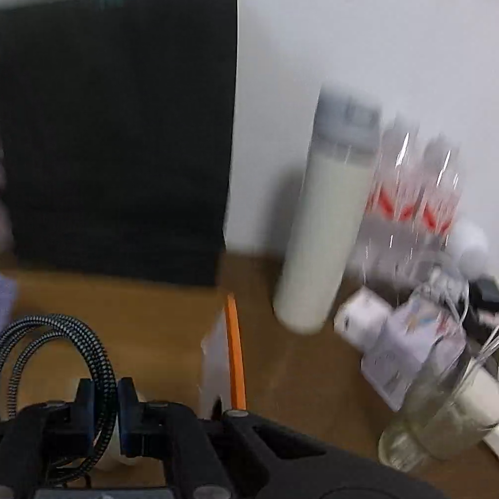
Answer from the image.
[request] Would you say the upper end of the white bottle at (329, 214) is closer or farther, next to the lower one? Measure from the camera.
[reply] Closer.
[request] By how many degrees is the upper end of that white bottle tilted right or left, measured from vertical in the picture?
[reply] 13° right.
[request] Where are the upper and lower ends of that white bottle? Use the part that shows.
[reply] (350, 95) and (294, 330)
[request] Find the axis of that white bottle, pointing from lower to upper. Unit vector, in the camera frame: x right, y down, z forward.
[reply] x=0.16, y=-0.85, z=-0.50
